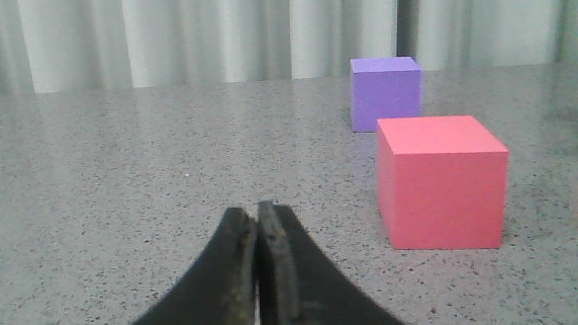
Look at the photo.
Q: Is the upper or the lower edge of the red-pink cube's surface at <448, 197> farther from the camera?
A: The lower edge.
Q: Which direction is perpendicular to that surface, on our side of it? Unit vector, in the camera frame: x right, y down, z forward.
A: (-0.04, 0.41, -0.91)
